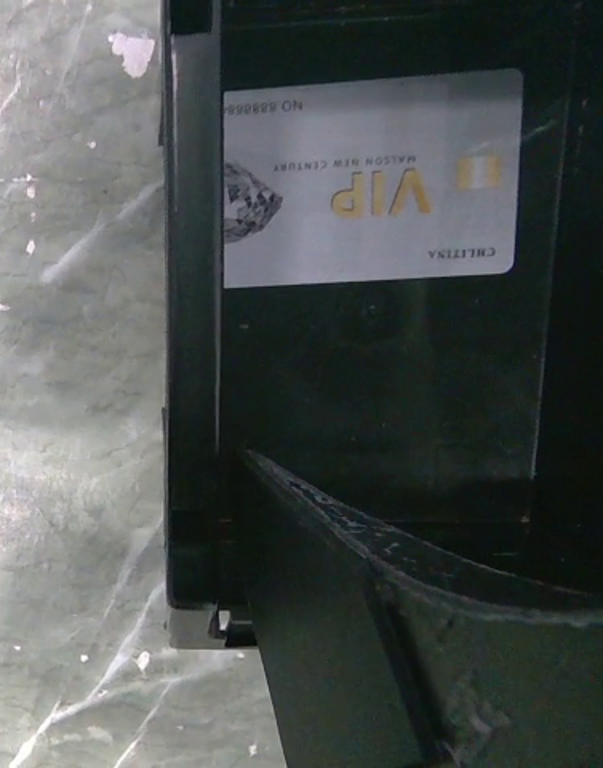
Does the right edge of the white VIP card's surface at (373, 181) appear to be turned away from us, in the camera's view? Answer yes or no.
Yes
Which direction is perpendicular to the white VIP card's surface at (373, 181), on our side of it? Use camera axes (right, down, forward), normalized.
[0.22, 0.17, -0.96]
